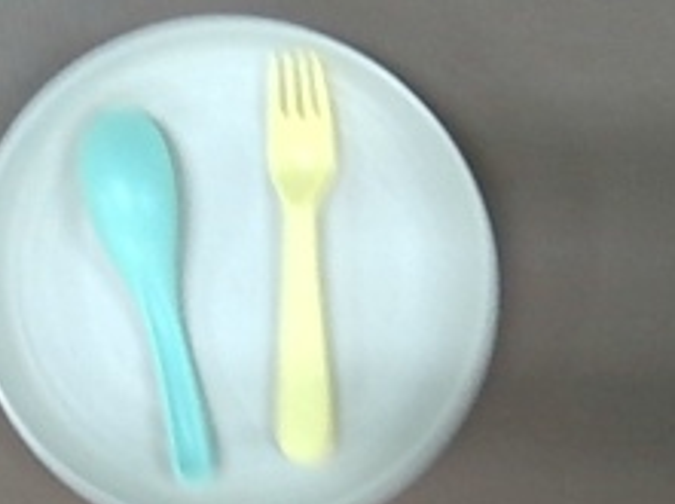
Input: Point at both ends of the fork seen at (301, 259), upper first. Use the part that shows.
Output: (297, 52) and (304, 463)
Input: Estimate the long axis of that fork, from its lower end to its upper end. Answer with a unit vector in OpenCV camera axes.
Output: [-0.01, -0.99, -0.13]
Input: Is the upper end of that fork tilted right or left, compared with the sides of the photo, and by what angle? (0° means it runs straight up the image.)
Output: left by 1 degree
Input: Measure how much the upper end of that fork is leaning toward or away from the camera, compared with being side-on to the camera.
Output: toward the camera by 8 degrees
